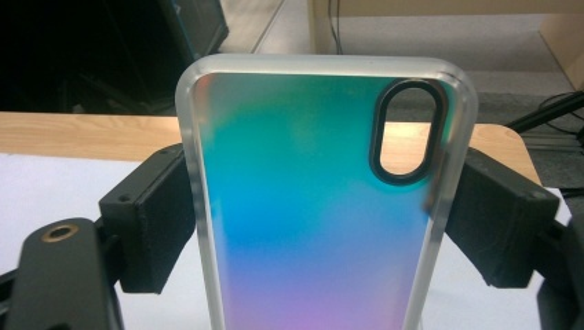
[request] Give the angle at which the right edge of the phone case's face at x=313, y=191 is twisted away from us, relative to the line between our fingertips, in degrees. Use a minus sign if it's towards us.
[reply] -1
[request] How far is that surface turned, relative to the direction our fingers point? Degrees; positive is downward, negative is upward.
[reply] 5
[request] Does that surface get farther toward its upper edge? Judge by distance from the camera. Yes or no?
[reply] No
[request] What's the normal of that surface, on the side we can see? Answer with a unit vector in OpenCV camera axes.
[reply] [-0.02, 0.39, -0.92]
